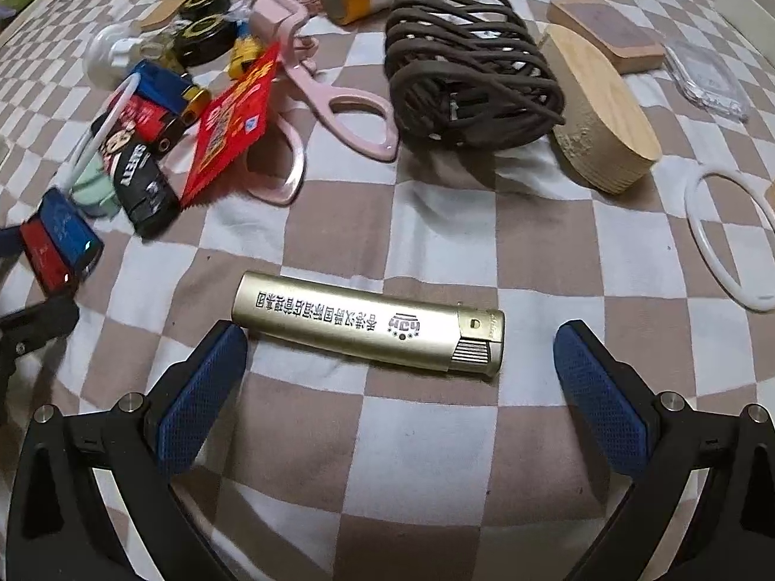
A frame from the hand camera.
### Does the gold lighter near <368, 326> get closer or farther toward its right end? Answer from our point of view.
Closer

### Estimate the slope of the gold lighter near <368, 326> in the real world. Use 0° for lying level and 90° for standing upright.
1°

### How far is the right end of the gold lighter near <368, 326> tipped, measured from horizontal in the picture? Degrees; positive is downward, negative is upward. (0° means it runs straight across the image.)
11

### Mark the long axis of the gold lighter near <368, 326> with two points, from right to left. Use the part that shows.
<503, 348> and <234, 294>

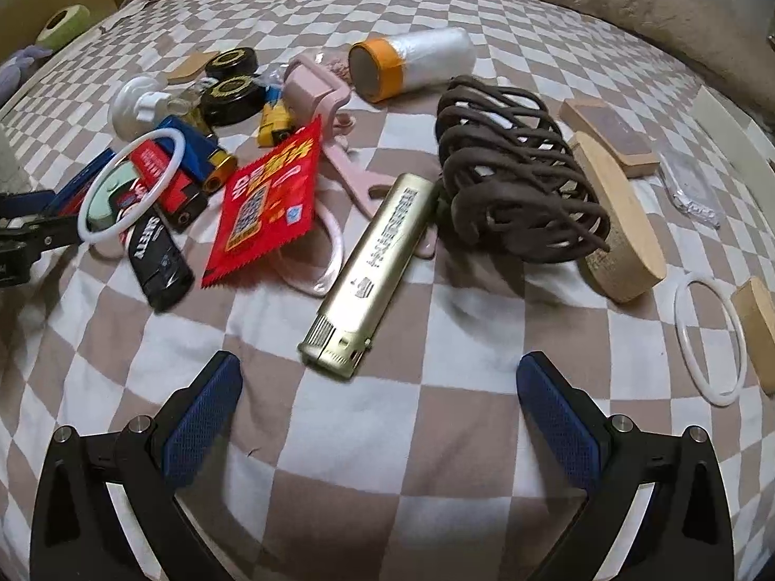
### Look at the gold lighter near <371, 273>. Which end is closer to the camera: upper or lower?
Lower

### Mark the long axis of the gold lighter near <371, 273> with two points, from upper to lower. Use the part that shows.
<421, 177> and <322, 368>

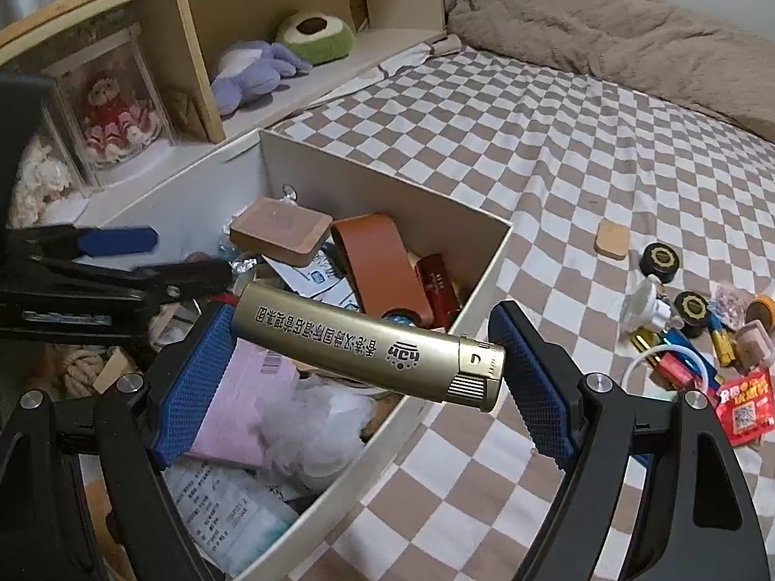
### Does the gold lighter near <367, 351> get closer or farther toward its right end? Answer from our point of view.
Closer

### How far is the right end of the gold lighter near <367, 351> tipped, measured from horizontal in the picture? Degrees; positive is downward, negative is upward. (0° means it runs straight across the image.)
16

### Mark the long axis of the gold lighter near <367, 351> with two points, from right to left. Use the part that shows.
<500, 383> and <236, 305>

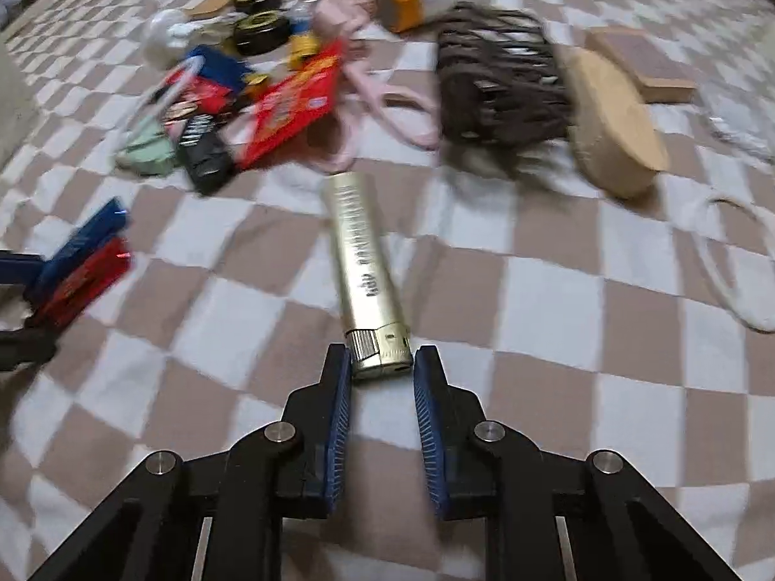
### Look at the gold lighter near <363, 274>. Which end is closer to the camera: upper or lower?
Lower

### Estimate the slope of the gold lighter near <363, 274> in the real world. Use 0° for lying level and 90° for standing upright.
1°

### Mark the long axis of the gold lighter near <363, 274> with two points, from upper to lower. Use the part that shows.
<343, 173> and <385, 375>

